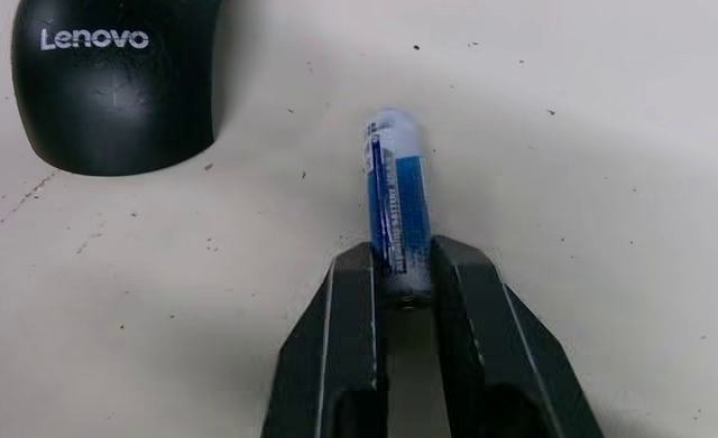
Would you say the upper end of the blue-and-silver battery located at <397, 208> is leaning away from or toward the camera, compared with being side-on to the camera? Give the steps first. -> Ends: upper <390, 108>; lower <405, 307>
Axis, lower to upper (right, down, forward): [-0.02, -0.87, 0.50]
Result: away from the camera
